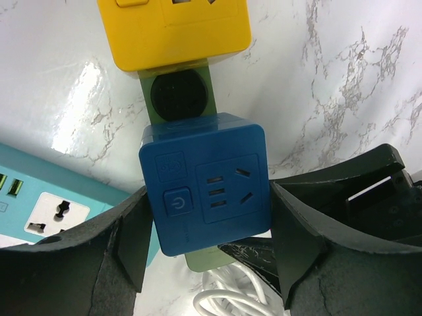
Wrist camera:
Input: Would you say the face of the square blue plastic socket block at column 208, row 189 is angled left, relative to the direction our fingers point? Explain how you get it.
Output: Normal (right, down, forward): x=0.19, y=0.28, z=-0.94
Fingers: x=0.01, y=-0.77, z=0.64
Result: No.
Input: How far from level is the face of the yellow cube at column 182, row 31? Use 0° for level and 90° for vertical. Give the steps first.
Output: Normal (right, down, forward): x=0.09, y=0.34, z=-0.94
Up: x=0.27, y=0.31, z=-0.91
Result: 11 degrees.
